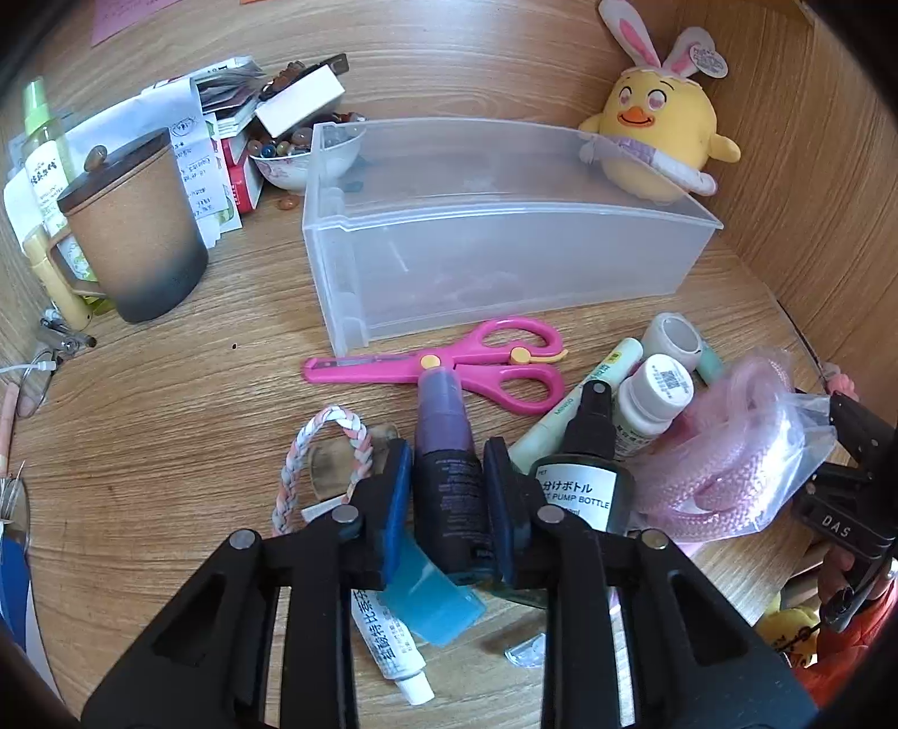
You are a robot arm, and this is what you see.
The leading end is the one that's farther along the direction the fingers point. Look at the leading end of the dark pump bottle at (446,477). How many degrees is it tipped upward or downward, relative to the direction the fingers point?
21 degrees up

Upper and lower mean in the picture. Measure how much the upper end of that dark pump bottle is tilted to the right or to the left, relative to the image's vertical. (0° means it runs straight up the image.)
5 degrees left

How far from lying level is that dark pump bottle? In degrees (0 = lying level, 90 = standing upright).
17 degrees

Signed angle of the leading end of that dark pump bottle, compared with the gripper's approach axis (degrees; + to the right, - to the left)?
-4

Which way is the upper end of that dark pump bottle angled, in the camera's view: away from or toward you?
away

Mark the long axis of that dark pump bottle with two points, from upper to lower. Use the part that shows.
(438,367) and (456,585)

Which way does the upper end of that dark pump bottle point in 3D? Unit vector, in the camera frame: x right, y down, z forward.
[-0.07, -0.60, 0.80]

